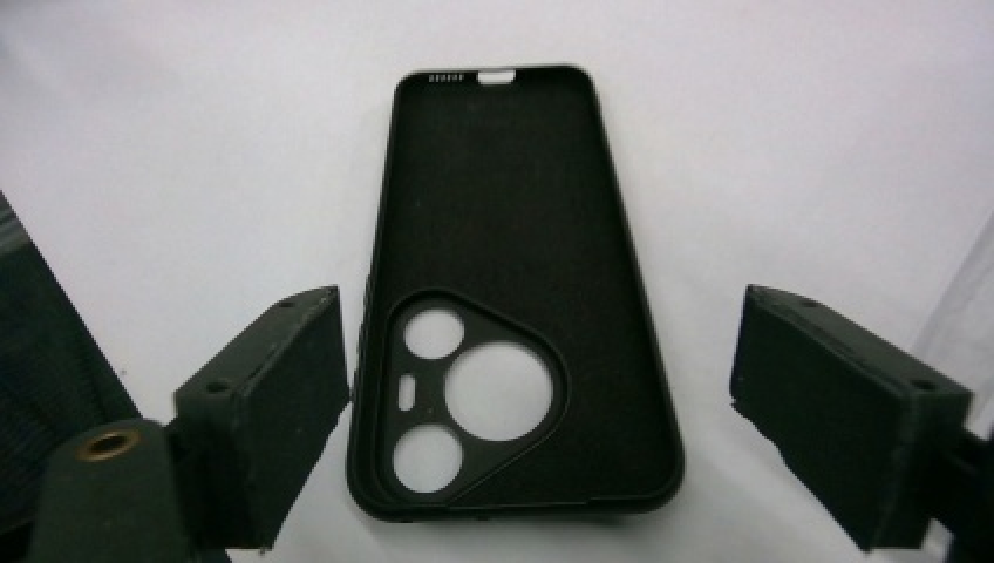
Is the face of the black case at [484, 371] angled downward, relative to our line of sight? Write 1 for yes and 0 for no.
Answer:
0
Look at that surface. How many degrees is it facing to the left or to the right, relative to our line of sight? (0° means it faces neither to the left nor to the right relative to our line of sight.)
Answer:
left by 4°
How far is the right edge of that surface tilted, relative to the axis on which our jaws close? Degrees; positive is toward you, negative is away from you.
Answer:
3
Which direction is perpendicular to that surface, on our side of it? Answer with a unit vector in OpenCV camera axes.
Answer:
[-0.04, -0.55, -0.84]
